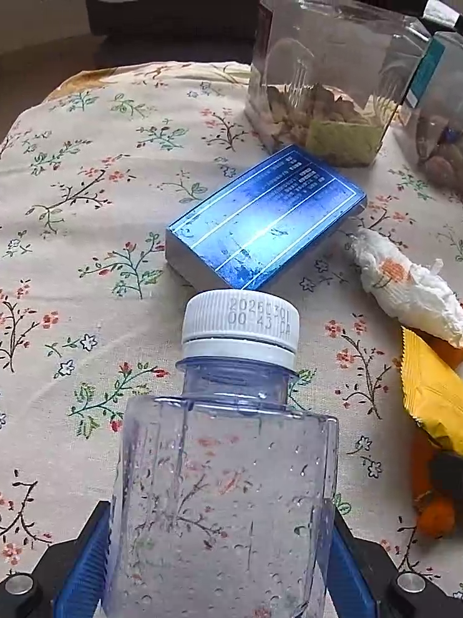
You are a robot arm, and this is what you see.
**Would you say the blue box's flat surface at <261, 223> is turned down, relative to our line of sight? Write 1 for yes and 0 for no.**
0

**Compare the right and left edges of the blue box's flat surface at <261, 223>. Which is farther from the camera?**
Right.

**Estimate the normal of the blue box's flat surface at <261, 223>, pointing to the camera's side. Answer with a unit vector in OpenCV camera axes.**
(0.10, -0.47, -0.88)

